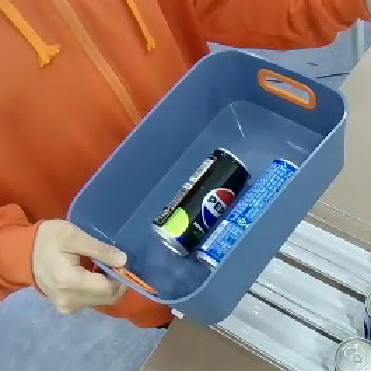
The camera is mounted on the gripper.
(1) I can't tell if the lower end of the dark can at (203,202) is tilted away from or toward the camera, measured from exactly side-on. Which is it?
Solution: Toward the camera.
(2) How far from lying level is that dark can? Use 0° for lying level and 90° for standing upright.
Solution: 6°.
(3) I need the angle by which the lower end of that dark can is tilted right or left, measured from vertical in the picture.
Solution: 40° left.
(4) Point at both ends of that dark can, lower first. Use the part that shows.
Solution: (167,246) and (239,159)
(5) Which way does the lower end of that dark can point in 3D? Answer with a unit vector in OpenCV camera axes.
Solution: (-0.64, 0.75, -0.17)
